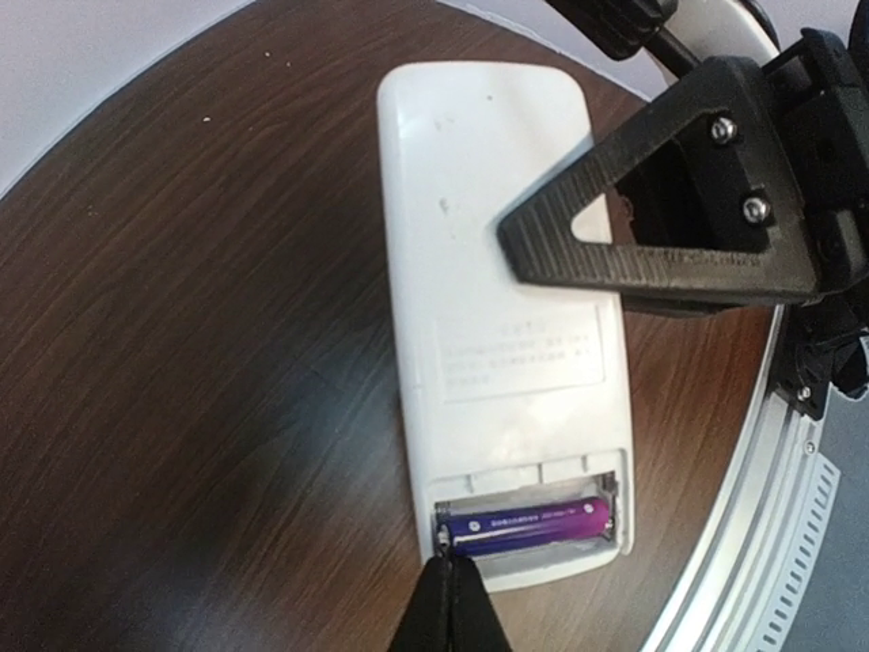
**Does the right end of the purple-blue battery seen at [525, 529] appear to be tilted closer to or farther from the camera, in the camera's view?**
farther from the camera

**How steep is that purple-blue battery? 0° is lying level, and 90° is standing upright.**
0 deg

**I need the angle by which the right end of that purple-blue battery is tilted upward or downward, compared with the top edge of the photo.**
upward by 9 deg

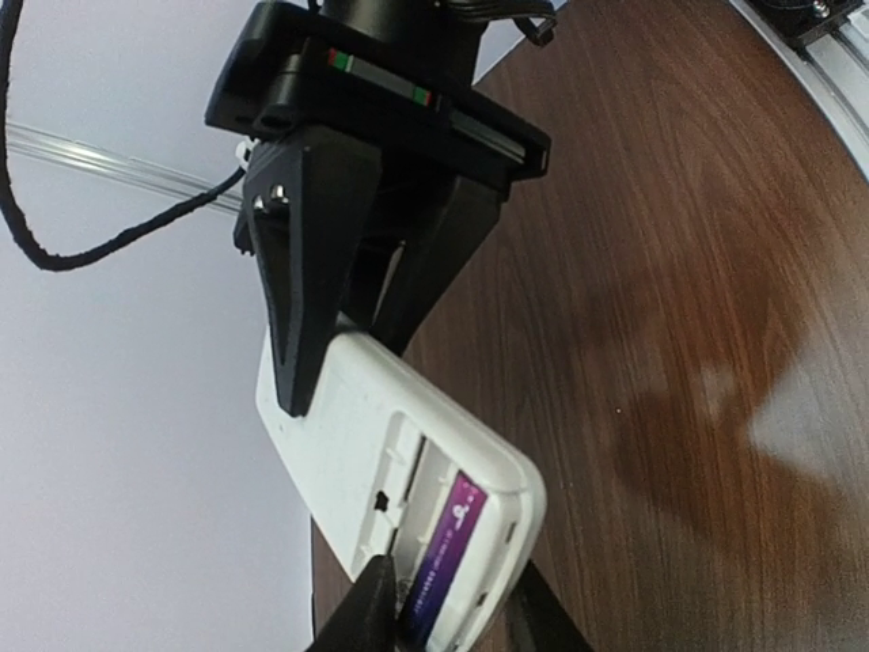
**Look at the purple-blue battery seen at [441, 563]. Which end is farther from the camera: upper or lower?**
the lower end

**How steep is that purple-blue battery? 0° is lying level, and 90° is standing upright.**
5 deg

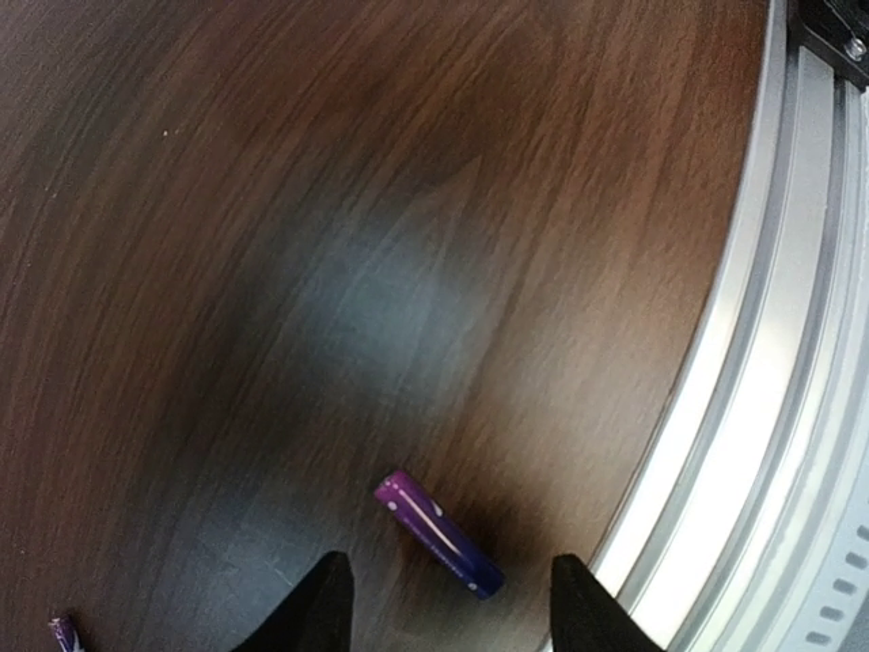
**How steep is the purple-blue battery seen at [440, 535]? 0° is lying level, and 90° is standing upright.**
1 deg

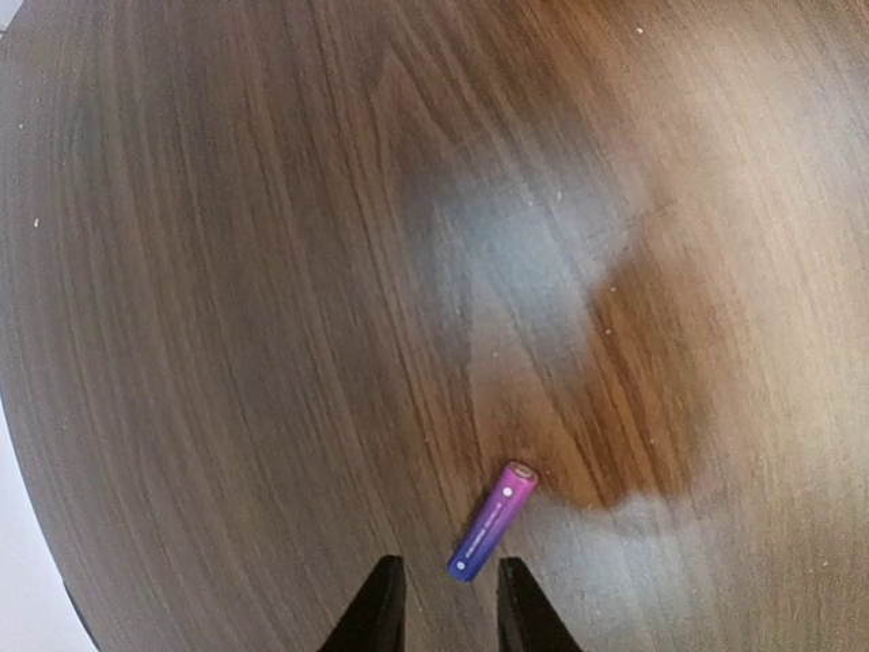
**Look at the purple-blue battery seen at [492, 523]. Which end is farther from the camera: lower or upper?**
the lower end

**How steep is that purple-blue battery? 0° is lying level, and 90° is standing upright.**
2 deg

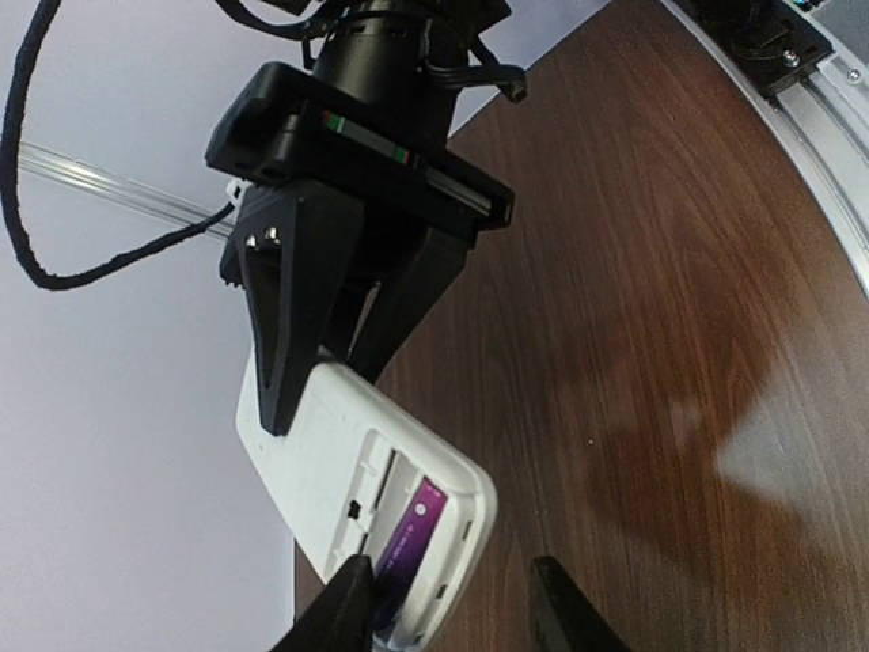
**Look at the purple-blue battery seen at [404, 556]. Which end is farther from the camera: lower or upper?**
the lower end

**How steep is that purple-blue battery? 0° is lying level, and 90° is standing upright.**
2 deg

